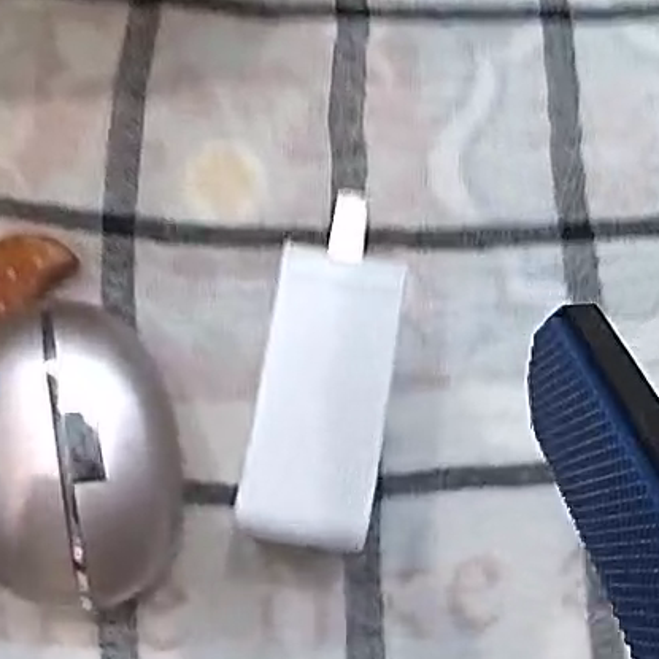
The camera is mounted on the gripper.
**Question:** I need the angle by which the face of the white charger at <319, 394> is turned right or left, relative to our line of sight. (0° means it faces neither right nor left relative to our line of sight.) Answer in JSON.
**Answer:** {"direction": "right", "degrees": 2}

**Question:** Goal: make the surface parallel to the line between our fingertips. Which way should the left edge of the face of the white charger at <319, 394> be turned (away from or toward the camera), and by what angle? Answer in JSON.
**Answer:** {"turn": "toward", "degrees": 3}

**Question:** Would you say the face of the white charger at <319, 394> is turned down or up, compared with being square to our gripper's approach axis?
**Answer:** Up

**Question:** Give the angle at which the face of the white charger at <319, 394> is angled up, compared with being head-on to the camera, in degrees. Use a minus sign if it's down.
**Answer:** 7

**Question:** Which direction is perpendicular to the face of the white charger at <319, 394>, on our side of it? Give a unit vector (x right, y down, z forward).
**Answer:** x=0.04, y=-0.19, z=-0.98

